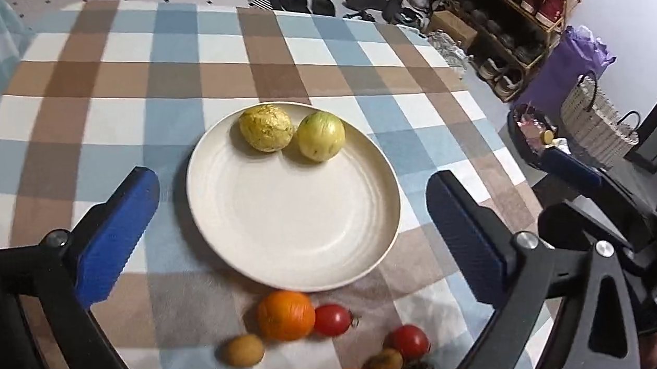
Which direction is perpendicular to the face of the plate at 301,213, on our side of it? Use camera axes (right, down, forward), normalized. [0.32, -0.49, -0.81]
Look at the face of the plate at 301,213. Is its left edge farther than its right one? No
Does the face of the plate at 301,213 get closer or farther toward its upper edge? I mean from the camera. Farther
